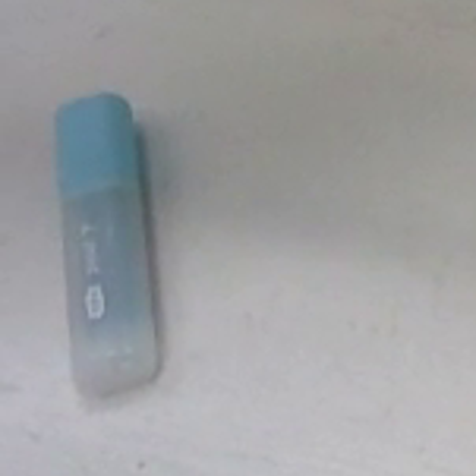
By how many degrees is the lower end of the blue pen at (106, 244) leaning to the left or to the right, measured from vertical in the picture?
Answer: To the right by 5 degrees
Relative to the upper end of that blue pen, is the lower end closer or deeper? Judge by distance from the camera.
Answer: Closer
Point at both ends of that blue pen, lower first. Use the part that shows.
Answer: (120, 394) and (92, 92)
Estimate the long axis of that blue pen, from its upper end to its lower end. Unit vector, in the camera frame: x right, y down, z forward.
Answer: (0.10, 0.80, -0.59)
